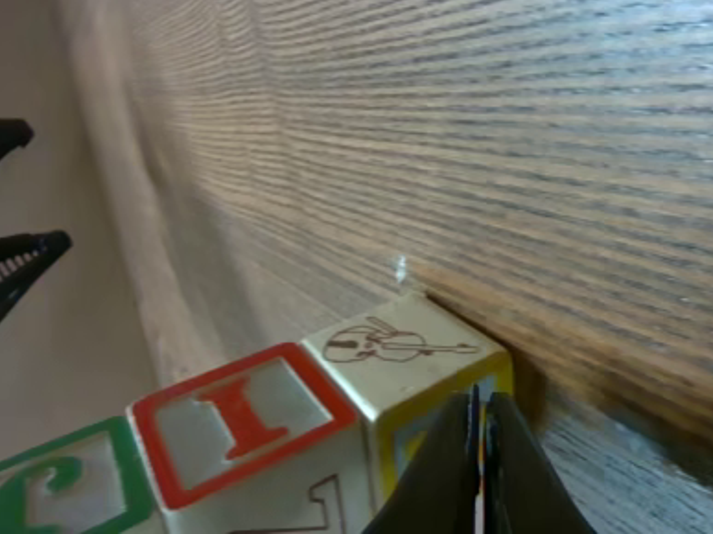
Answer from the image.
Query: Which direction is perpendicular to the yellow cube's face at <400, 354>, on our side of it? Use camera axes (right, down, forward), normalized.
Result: x=-0.11, y=-0.90, z=-0.43
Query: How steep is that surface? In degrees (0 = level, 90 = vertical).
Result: 90°.
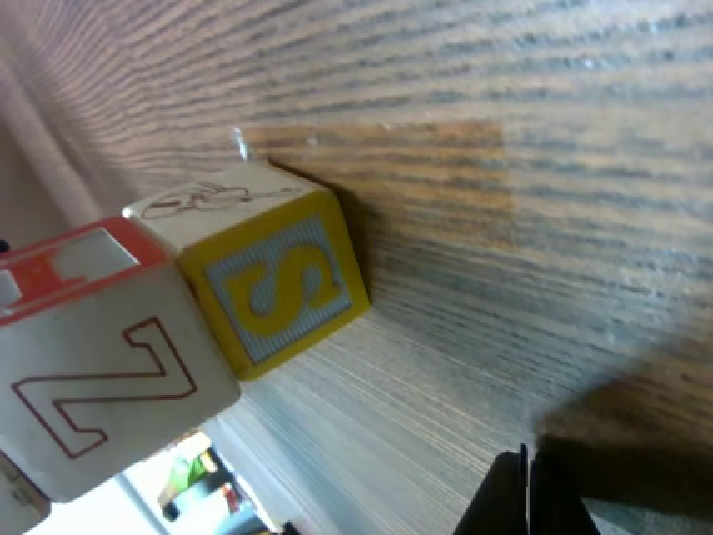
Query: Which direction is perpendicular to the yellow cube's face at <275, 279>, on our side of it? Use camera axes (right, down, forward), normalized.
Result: x=0.45, y=0.28, z=-0.85
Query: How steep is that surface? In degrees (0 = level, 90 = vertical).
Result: 85°.
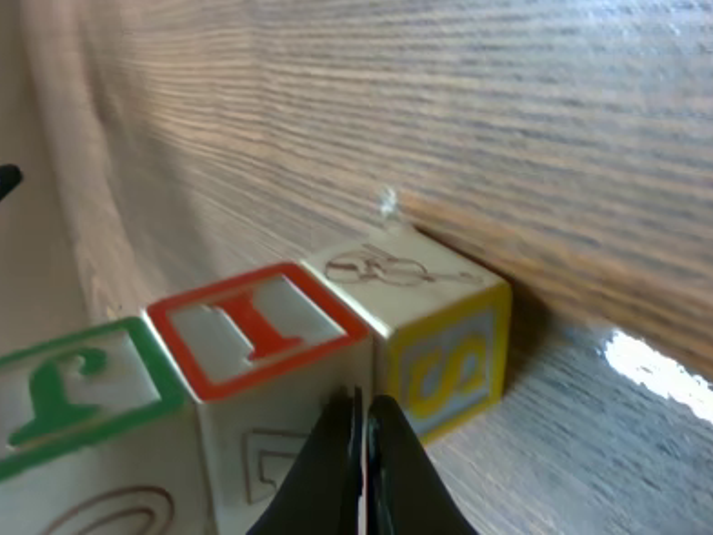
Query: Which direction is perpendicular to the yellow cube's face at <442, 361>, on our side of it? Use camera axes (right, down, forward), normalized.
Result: x=0.53, y=0.40, z=-0.75
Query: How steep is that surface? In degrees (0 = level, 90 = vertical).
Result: 87°.
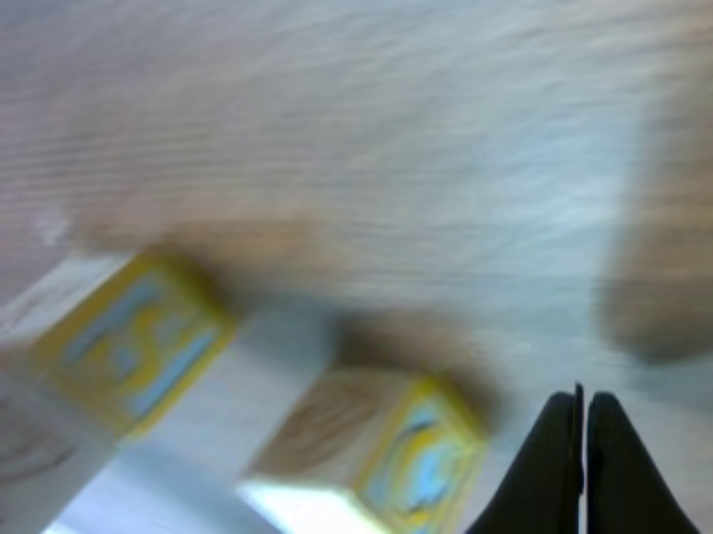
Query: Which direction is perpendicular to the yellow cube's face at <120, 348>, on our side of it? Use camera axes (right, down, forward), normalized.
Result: x=0.62, y=0.00, z=-0.79
